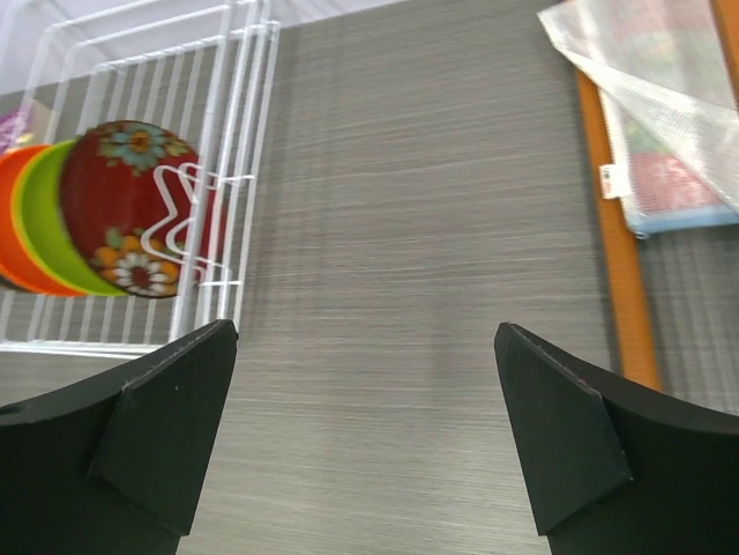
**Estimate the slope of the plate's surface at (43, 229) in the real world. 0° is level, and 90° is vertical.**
59 degrees

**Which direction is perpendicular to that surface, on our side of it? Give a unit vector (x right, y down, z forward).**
x=0.62, y=-0.01, z=-0.78

